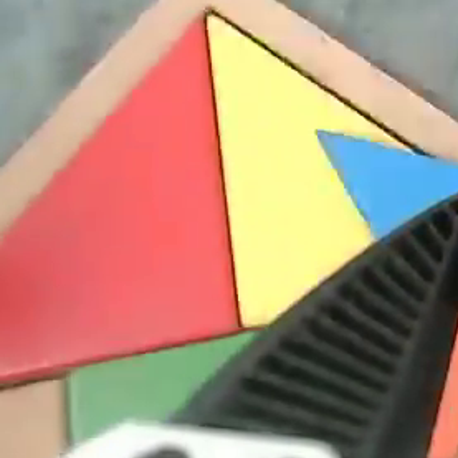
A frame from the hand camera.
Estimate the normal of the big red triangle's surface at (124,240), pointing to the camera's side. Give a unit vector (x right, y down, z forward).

[-0.25, -0.06, -0.97]

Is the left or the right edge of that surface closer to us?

Right.

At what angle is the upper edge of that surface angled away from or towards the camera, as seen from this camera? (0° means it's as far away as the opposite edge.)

3° away.

